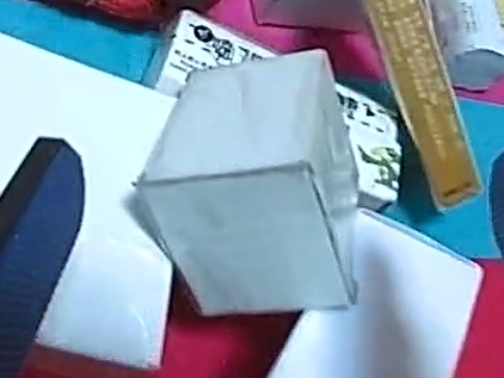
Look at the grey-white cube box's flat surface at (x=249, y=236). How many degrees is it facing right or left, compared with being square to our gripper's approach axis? left by 7 deg
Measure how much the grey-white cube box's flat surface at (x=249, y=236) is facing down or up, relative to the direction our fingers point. down by 8 deg
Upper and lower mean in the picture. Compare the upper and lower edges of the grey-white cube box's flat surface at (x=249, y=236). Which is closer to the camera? upper
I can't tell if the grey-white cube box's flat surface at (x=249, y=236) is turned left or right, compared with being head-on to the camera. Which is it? left
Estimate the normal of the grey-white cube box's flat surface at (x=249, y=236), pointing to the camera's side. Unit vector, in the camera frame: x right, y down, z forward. x=-0.16, y=0.65, z=-0.75
